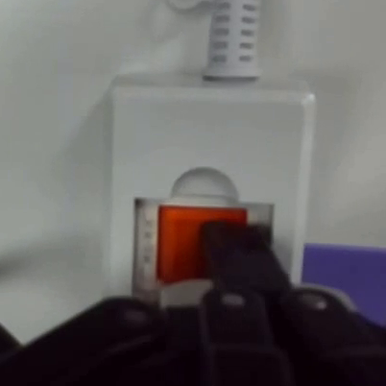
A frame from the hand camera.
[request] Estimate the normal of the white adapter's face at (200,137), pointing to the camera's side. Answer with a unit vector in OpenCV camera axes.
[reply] [-0.03, 0.28, -0.96]
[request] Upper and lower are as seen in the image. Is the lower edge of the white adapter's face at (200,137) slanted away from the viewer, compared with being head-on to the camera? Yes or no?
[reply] yes
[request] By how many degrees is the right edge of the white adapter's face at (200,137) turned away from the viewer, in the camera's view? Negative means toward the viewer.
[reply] -1
